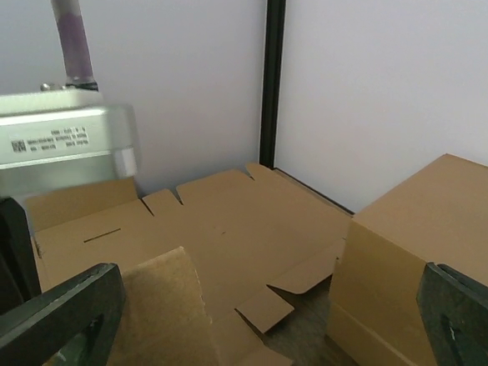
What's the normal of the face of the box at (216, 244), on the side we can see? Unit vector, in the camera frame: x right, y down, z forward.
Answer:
(0.02, -0.86, -0.51)
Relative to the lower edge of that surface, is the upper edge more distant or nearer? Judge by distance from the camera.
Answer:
More distant
